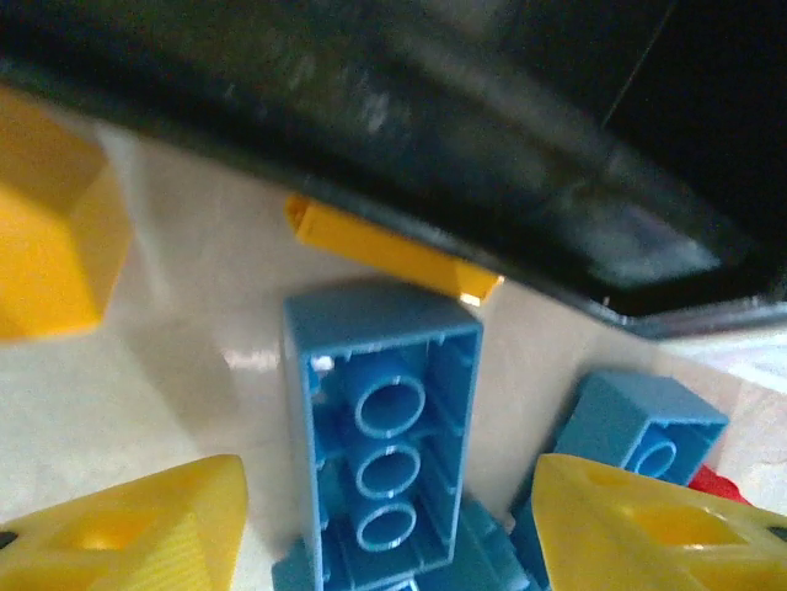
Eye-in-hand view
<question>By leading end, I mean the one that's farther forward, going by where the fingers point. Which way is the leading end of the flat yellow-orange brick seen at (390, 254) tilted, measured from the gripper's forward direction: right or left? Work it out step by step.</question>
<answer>Ends: right (497, 295); left (281, 213)
Axis, left to right (right, down, forward): (0.83, 0.28, 0.48)
Fingers: (-0.02, -0.44, 0.90)
Result: Right.</answer>
